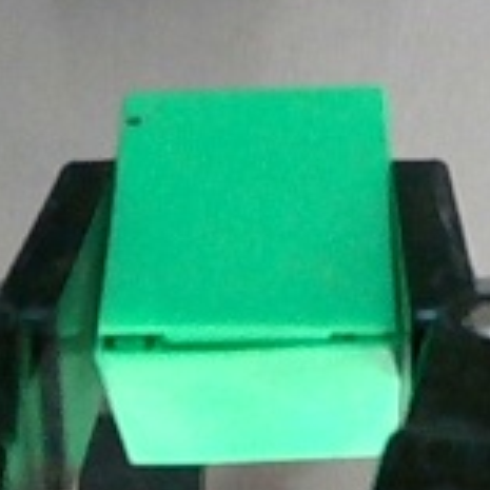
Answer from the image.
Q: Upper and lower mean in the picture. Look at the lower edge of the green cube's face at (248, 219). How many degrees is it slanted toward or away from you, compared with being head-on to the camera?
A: toward by 33 degrees
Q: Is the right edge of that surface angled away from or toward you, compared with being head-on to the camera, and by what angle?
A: toward by 4 degrees
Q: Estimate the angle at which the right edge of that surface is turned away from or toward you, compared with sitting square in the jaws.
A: away by 1 degree
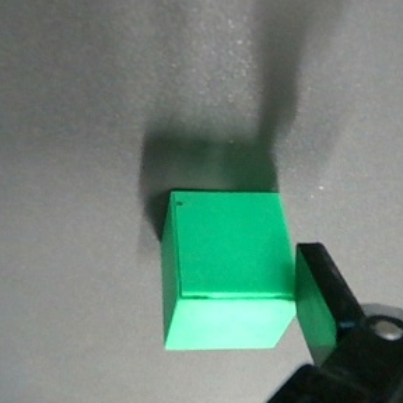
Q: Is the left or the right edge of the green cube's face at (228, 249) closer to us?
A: left
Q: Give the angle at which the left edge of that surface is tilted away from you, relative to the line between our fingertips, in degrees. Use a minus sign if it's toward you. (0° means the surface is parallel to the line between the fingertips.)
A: -7
